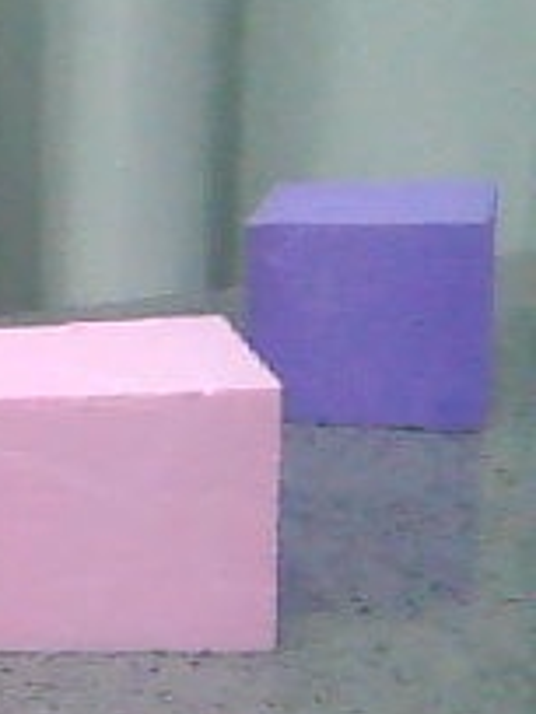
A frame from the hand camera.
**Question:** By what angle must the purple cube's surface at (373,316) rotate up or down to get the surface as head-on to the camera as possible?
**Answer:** turn it 14 degrees up

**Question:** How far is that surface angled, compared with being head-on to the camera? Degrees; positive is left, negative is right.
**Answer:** 6

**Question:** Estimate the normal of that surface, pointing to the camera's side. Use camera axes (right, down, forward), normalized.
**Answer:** (-0.14, 0.26, -0.95)

